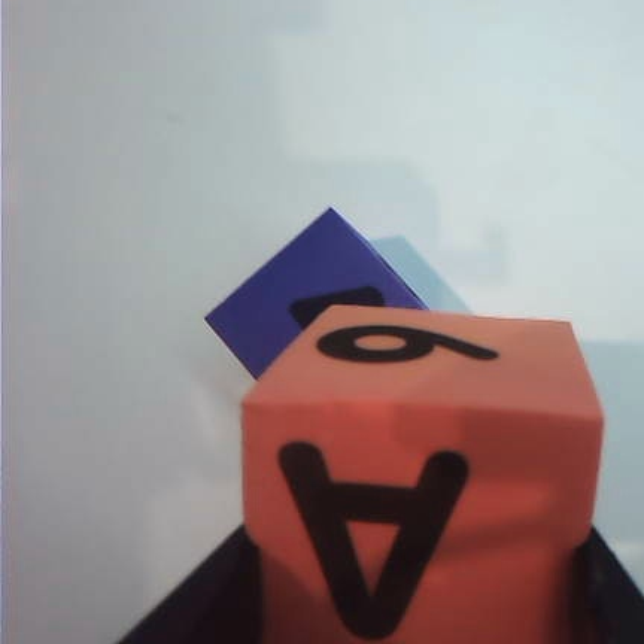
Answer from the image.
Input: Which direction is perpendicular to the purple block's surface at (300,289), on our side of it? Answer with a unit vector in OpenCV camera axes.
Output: x=-0.28, y=-0.10, z=-0.95
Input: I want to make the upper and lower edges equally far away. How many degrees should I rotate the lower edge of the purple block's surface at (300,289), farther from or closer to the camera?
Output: Turn it farther from the camera by 9 degrees
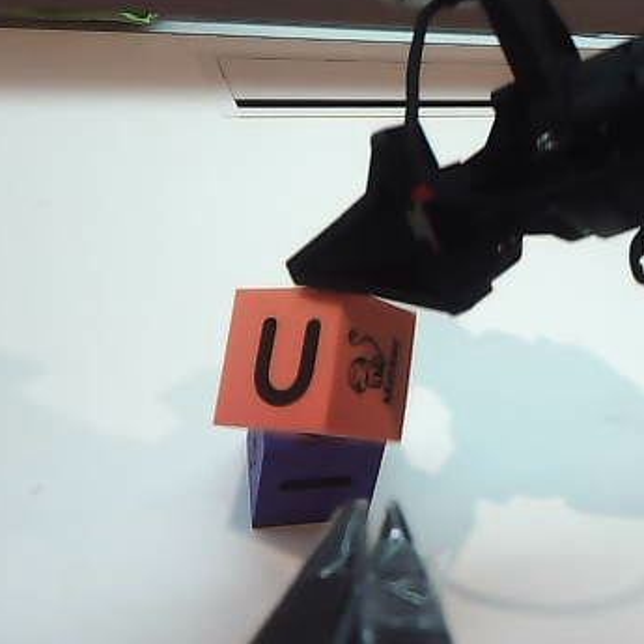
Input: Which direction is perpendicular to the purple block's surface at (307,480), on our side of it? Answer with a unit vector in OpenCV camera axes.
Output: x=0.13, y=0.66, z=-0.74
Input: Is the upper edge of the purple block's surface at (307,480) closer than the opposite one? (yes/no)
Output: Yes
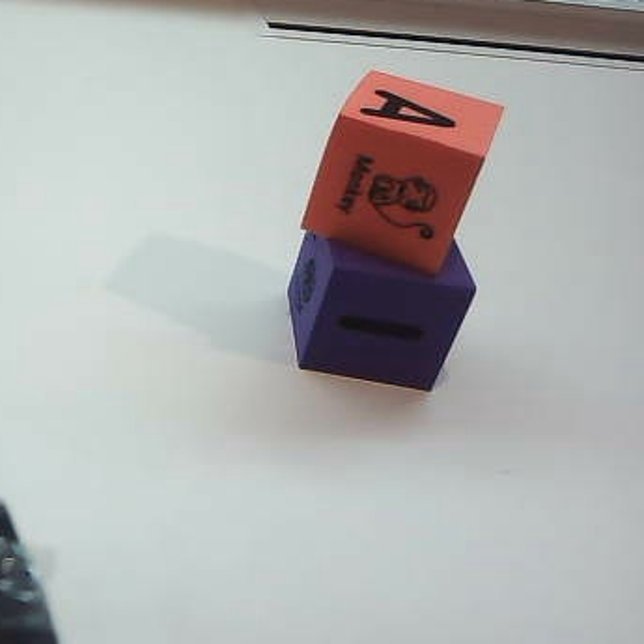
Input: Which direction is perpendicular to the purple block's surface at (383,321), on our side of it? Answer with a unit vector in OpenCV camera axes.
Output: x=0.09, y=0.63, z=-0.77
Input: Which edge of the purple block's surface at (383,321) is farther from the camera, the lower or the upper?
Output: Lower
